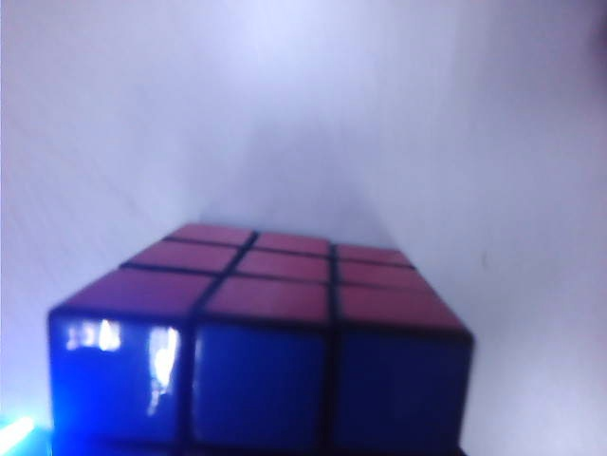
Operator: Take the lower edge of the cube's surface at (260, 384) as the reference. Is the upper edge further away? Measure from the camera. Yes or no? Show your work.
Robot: Normal (right, down, forward): x=0.01, y=0.19, z=-0.98
Result: No
